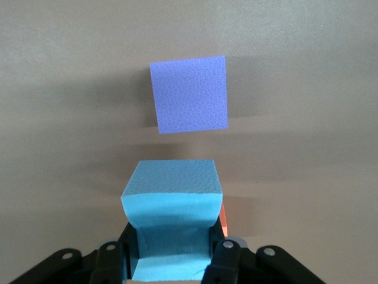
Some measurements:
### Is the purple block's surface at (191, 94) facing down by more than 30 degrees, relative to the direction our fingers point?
No

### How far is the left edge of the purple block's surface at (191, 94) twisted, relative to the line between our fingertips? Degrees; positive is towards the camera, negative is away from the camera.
-3

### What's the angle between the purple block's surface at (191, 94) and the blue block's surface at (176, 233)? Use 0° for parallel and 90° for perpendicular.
7 degrees

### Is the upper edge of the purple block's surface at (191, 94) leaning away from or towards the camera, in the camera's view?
Towards the camera

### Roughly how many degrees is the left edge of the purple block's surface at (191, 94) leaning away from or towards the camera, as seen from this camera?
Away from the camera by 2 degrees

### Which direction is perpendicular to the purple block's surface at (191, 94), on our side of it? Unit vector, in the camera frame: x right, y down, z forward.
[-0.04, 0.35, -0.94]

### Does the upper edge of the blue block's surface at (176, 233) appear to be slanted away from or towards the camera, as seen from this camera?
Towards the camera

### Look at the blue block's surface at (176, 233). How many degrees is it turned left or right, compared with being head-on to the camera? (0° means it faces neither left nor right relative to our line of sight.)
Left by 5 degrees

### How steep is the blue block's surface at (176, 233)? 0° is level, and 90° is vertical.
7 degrees

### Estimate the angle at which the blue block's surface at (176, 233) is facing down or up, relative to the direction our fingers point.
Down by 7 degrees

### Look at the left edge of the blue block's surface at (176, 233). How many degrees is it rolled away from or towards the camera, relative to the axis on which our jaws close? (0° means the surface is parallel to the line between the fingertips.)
Away from the camera by 1 degree

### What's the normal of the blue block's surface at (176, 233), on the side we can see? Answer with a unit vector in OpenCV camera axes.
[-0.02, 0.24, -0.97]

